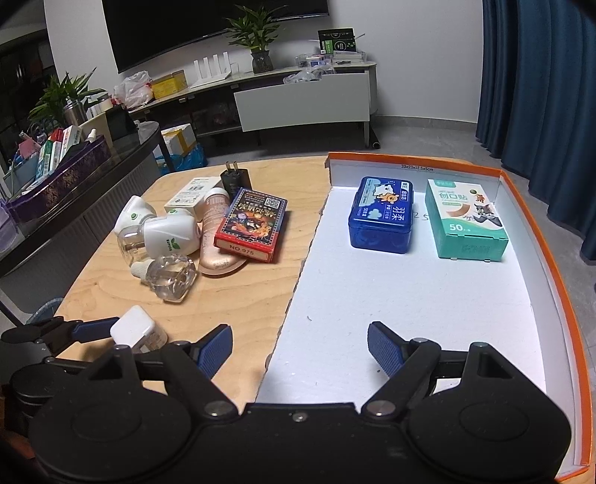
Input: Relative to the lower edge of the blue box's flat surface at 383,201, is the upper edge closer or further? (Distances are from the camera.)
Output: further
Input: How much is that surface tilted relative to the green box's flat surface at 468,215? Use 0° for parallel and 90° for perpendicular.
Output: 2 deg
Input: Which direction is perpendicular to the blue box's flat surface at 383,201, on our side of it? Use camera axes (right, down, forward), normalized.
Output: x=-0.15, y=-0.75, z=-0.65
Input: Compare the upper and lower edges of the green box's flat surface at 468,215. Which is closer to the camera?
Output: lower
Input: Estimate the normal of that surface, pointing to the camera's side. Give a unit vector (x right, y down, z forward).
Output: x=-0.14, y=-0.73, z=-0.67
